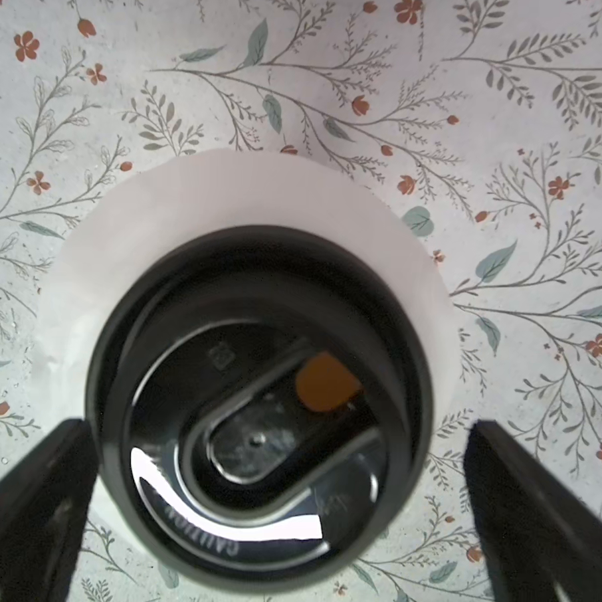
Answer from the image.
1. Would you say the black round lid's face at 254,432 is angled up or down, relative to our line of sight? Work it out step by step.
Normal (right, down, forward): (0.06, 0.32, -0.95)
Result: down
